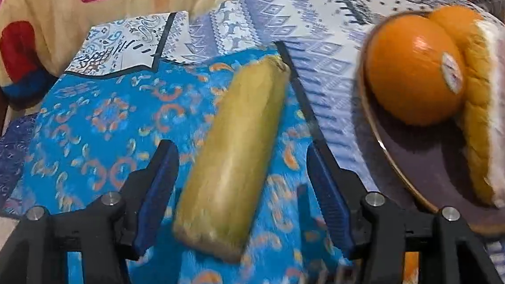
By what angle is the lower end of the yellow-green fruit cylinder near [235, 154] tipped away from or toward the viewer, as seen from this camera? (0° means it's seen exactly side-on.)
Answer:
27° toward
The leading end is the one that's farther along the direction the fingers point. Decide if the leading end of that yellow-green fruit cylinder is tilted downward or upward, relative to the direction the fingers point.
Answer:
Up
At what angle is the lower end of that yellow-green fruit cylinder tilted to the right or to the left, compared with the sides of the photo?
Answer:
20° left
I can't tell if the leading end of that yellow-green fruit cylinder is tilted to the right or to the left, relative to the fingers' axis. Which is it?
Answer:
Right
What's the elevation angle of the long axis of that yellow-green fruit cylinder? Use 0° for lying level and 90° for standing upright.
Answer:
1°
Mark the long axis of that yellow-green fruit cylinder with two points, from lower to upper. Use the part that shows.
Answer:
[198, 252] and [269, 54]
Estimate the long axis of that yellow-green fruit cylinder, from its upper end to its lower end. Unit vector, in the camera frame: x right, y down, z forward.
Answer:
(-0.27, 0.85, -0.45)
